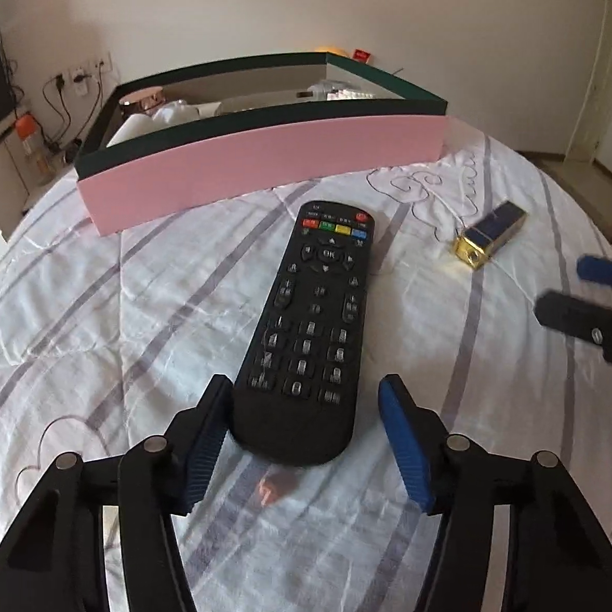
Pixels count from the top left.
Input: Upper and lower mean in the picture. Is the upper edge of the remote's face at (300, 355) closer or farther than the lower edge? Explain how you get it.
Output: Normal (right, down, forward): [0.10, -0.58, -0.81]
Result: Farther
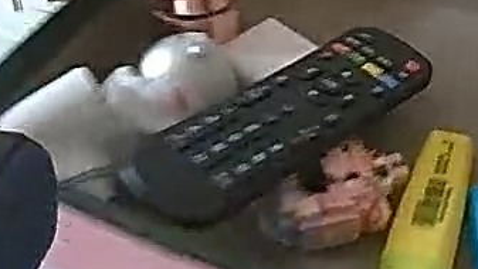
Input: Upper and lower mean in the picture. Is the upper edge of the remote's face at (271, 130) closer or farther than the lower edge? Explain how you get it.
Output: Normal (right, down, forward): [0.11, -0.70, -0.71]
Result: Farther
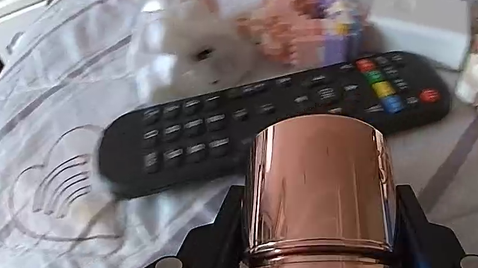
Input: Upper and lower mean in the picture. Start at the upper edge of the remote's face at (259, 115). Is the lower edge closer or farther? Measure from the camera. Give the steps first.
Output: Normal (right, down, forward): [-0.17, -0.65, -0.74]
Result: Closer
